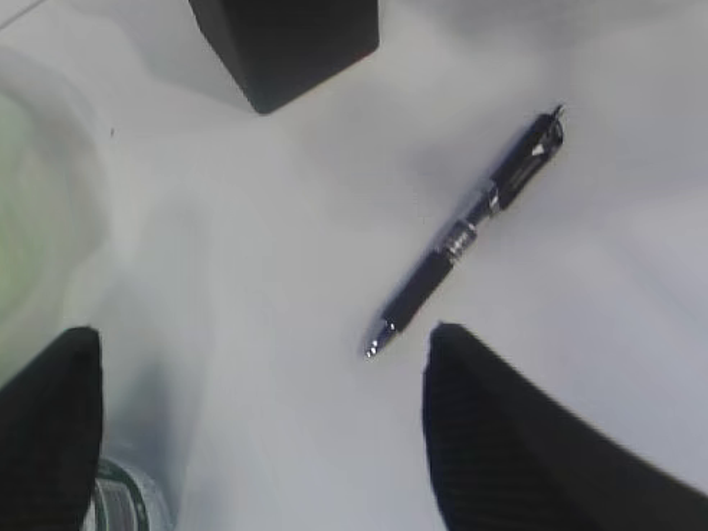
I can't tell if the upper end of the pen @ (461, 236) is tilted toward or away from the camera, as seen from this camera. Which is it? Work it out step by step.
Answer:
Ends: upper (566, 110); lower (364, 354)
Axis, lower to upper (right, down, forward): (0.63, -0.74, 0.22)
Result: away
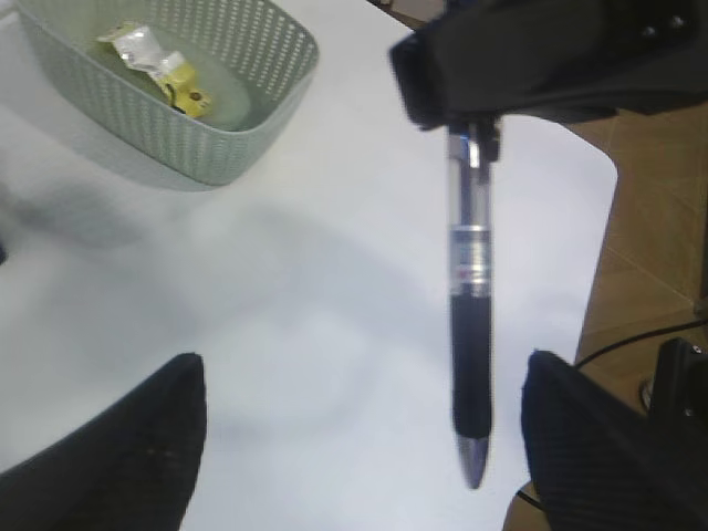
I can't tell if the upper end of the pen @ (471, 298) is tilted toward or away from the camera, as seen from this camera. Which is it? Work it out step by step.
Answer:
Ends: upper (469, 120); lower (475, 488)
Axis, lower to upper (right, down, forward): (-0.06, -0.97, -0.25)
Result: toward
